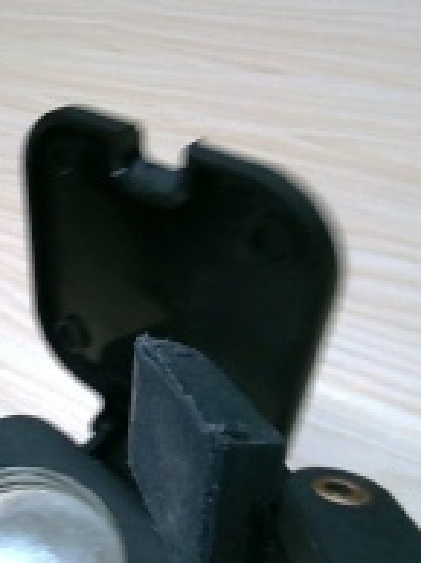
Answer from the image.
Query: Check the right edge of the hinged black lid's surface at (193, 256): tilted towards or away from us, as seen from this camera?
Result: towards
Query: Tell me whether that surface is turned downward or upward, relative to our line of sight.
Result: down
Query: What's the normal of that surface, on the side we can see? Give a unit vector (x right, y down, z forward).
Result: (-0.59, 0.46, -0.66)
